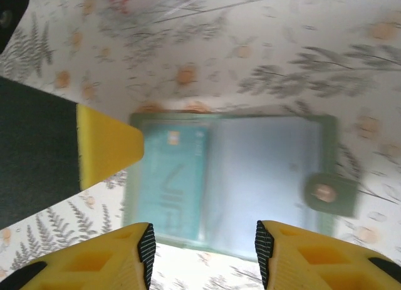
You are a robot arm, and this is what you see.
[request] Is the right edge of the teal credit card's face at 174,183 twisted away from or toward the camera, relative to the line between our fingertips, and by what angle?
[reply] 21 deg toward the camera.
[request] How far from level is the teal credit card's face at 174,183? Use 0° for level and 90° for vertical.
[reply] 2 deg.
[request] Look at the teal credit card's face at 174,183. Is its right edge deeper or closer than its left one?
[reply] Closer.
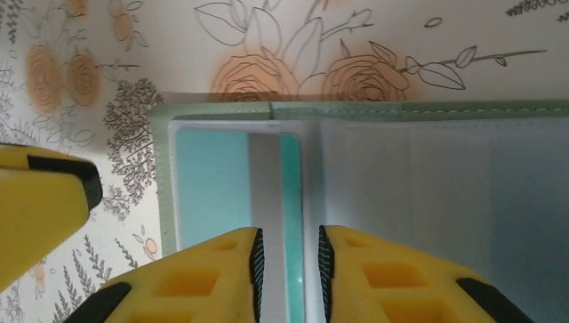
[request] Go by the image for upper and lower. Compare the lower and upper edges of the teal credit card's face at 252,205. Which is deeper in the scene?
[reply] The lower edge.
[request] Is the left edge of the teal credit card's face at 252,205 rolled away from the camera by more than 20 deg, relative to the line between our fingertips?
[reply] Yes.
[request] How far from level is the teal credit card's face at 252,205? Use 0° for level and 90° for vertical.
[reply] 1 deg.
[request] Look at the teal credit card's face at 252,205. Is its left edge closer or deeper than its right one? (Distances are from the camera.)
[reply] Deeper.
